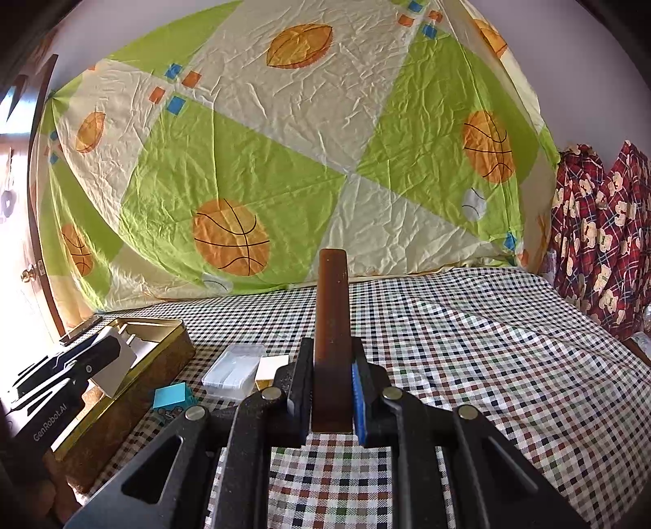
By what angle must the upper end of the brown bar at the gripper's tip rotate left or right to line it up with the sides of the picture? Turn it 1 degree left
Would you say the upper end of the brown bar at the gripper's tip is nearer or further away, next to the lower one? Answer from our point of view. Further away
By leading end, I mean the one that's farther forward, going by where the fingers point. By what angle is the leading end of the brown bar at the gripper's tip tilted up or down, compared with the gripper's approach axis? 37 degrees up
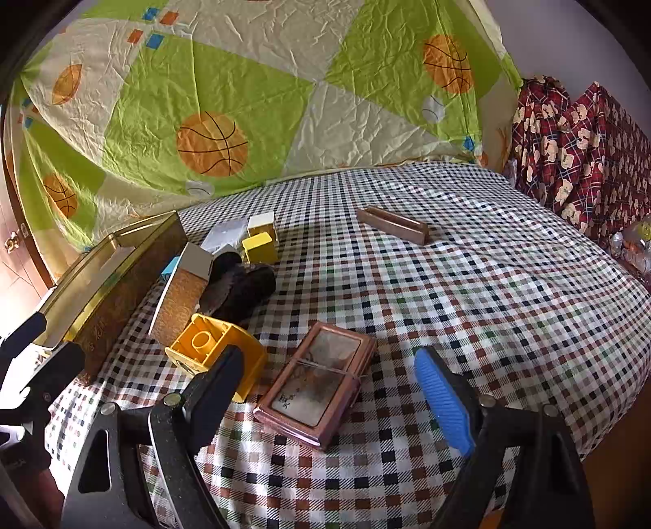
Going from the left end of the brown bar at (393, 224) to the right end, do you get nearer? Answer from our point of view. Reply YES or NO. YES
